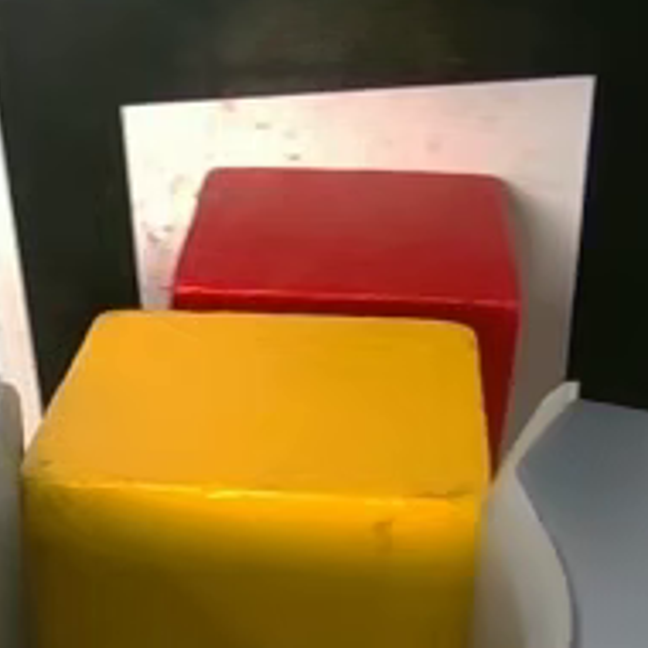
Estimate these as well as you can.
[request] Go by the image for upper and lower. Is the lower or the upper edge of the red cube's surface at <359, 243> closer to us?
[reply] lower
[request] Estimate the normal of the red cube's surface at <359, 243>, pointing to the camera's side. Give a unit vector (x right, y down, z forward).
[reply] x=0.04, y=-0.90, z=-0.44
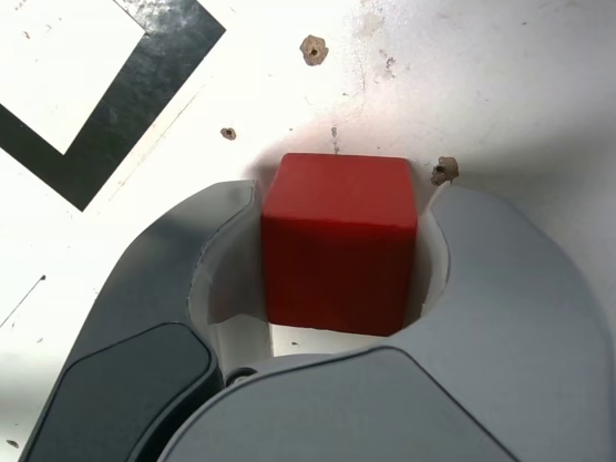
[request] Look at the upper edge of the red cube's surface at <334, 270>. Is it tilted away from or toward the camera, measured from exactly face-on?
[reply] toward
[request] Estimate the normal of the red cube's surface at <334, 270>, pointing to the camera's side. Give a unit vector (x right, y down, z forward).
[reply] x=-0.12, y=0.50, z=-0.86
